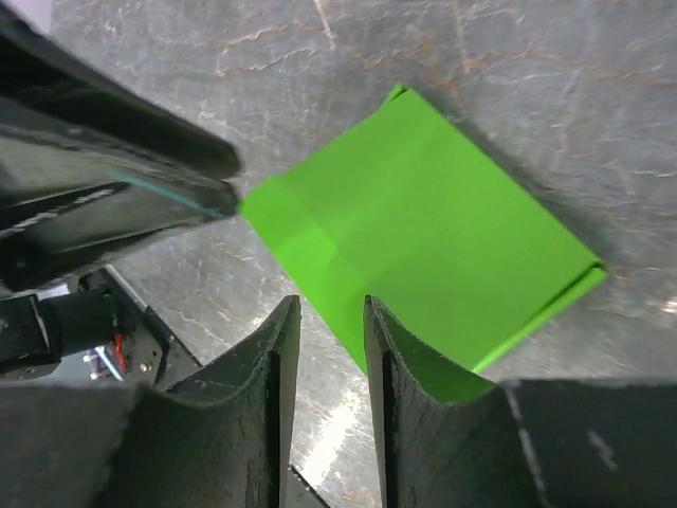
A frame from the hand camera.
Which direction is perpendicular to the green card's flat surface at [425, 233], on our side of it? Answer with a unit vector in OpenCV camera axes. [-0.08, -0.35, -0.93]
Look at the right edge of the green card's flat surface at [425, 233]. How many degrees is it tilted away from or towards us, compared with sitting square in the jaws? 5° towards us
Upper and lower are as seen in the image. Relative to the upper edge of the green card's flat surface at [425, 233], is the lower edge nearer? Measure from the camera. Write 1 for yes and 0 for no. 1
